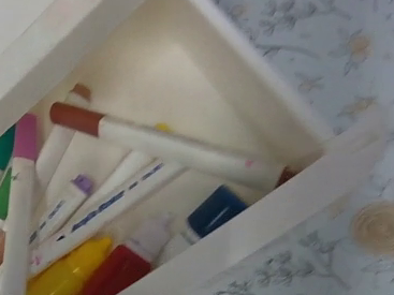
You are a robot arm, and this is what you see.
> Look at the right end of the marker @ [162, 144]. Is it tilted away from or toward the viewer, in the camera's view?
Toward.
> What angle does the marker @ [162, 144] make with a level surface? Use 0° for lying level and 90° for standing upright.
2 deg.
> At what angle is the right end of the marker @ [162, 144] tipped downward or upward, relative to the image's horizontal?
17 deg down.
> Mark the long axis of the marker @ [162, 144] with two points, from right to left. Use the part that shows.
[286, 183] and [50, 109]
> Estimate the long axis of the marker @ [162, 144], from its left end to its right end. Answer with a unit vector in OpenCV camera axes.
(0.92, 0.33, -0.23)
